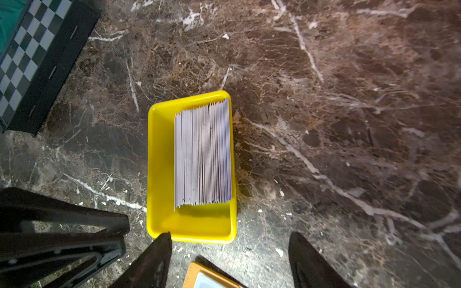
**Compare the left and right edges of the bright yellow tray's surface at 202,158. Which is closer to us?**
The right edge.

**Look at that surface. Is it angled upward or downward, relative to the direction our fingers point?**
Upward.

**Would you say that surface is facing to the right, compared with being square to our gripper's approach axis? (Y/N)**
N

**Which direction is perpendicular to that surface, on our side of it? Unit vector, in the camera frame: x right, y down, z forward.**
[-0.27, -0.15, -0.95]

